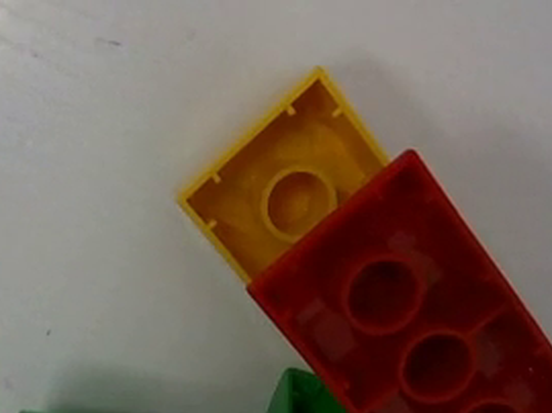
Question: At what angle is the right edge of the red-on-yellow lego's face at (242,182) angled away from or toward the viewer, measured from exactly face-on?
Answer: 9° away from the viewer

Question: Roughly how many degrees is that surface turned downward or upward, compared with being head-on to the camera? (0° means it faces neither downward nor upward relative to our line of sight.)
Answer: 1° downward

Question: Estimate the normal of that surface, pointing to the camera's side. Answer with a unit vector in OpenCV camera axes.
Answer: (0.20, 0.04, -0.98)

